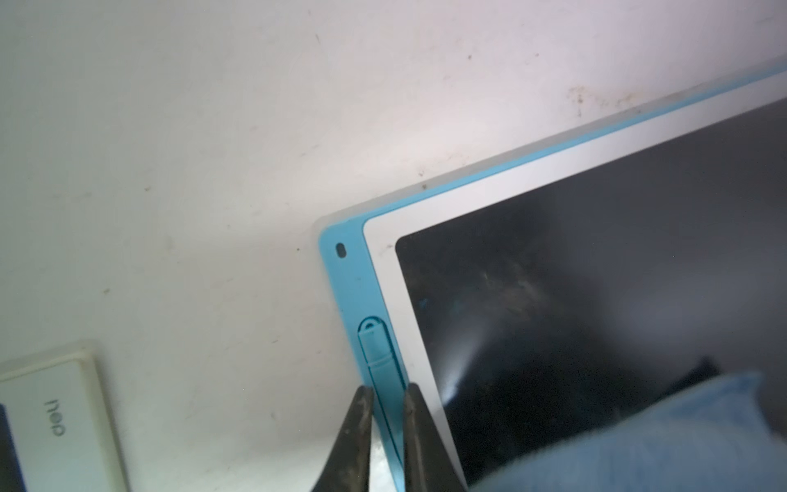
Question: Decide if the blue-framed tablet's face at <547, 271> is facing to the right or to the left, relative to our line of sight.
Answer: to the right

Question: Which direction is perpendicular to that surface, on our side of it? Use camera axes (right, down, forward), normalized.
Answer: x=0.07, y=0.03, z=-1.00

